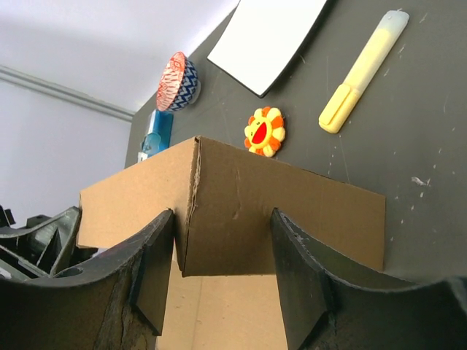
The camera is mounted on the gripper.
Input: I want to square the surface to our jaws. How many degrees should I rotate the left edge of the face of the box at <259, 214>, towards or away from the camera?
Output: Turn it 36 deg away from the camera
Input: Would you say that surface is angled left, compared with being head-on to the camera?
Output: No
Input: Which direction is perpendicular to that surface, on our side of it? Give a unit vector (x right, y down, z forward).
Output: [0.60, -0.08, -0.80]
